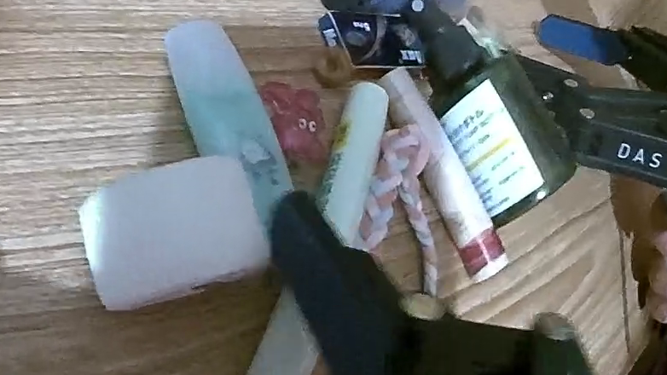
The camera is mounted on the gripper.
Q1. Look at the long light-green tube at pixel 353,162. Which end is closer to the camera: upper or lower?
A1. lower

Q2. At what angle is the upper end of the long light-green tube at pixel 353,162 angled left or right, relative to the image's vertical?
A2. 13 degrees right

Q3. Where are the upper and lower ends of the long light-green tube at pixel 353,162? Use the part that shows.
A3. 369,81 and 331,241

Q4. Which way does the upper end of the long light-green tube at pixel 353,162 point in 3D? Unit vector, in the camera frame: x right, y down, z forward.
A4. (0.20, -0.77, 0.61)

